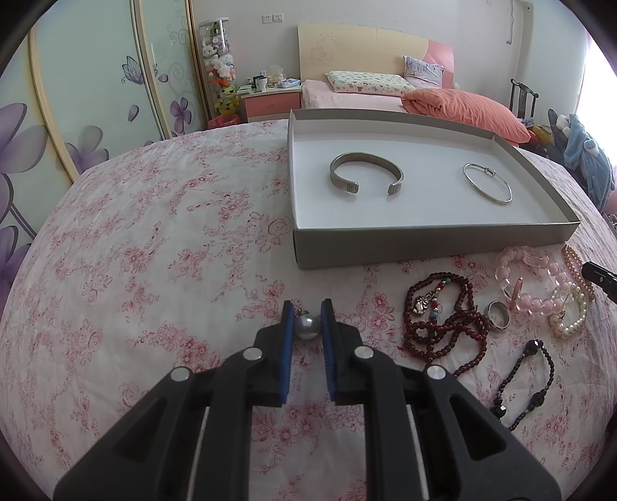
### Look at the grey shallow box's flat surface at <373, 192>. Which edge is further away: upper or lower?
The upper edge.

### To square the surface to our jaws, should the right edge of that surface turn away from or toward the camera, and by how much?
Turn it away from the camera by 2°.

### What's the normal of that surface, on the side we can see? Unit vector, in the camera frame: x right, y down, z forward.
x=-0.02, y=-0.61, z=-0.79

